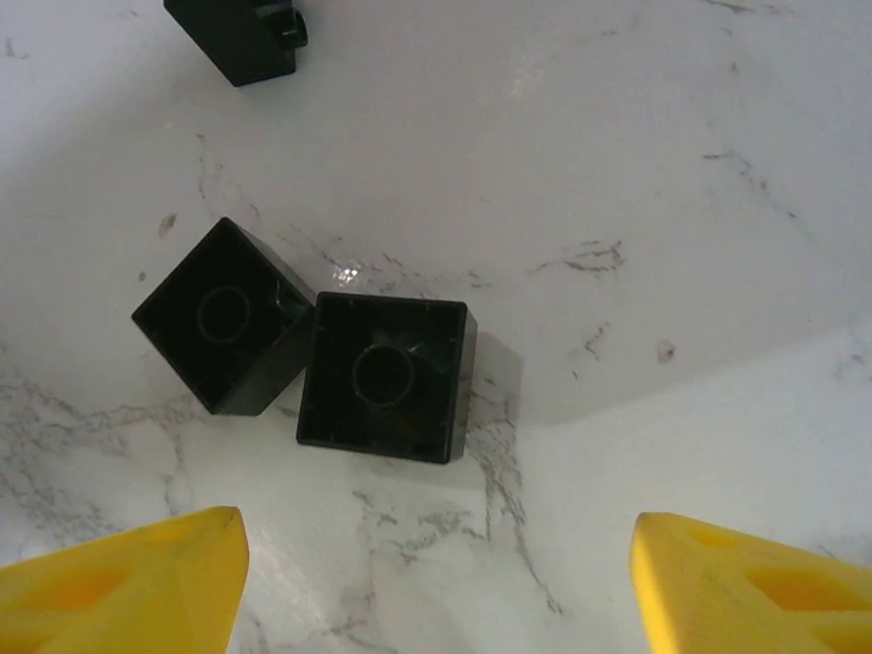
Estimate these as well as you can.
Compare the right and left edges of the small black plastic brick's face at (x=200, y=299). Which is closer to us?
the right edge

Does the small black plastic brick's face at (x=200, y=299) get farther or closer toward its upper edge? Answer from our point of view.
farther

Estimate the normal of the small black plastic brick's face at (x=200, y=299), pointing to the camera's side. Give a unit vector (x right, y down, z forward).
(-0.17, -0.17, -0.97)

